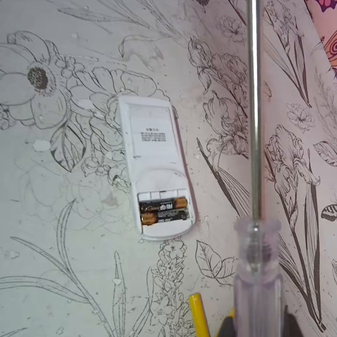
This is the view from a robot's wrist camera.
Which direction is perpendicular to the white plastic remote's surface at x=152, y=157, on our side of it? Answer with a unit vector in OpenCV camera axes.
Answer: x=0.25, y=-0.40, z=-0.88
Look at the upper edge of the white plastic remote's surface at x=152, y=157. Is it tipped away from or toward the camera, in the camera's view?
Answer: Away
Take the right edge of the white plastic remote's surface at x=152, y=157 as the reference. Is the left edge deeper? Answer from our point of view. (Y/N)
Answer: N
